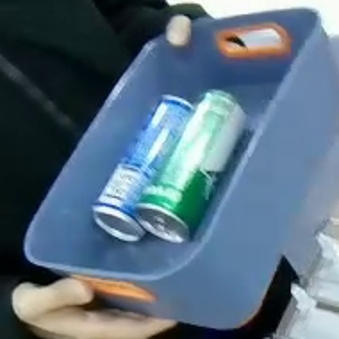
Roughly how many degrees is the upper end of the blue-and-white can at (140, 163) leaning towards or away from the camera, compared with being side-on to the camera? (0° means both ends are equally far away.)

away by 23 deg

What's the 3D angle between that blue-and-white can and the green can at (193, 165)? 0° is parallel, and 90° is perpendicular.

4 deg

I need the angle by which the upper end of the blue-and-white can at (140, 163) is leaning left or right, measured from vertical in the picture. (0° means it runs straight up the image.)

right by 31 deg

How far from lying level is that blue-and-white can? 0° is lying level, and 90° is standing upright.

1 deg

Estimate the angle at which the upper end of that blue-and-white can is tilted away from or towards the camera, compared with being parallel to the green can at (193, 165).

towards by 3 deg

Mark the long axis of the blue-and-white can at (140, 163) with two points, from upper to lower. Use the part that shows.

(182, 98) and (101, 230)

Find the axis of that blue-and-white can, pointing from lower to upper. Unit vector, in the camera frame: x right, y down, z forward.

[0.46, -0.80, 0.40]

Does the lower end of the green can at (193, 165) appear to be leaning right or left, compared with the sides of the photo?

left

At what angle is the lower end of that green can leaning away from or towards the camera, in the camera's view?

towards by 28 deg

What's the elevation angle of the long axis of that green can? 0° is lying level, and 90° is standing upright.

0 deg

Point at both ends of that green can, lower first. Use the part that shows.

(156, 236) and (231, 95)

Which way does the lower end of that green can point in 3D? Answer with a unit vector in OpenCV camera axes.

[-0.41, 0.79, -0.45]

